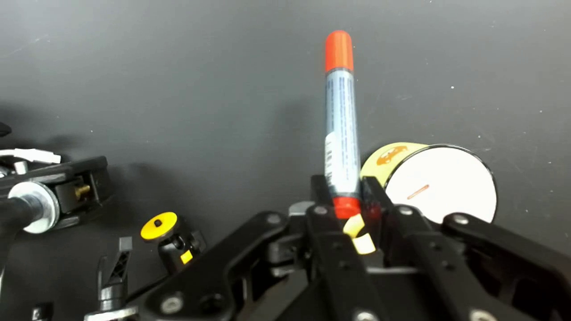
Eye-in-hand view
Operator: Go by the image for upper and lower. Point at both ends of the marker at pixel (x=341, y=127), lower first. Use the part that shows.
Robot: (x=345, y=219) and (x=337, y=30)
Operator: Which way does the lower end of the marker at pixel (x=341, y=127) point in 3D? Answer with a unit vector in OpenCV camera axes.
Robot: [-0.05, 0.87, -0.48]
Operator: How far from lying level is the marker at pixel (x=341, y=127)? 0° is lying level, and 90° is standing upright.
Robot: 36°
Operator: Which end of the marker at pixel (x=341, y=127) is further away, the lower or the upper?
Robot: the upper end
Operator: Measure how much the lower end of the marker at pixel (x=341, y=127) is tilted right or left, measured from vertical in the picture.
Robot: right by 2°
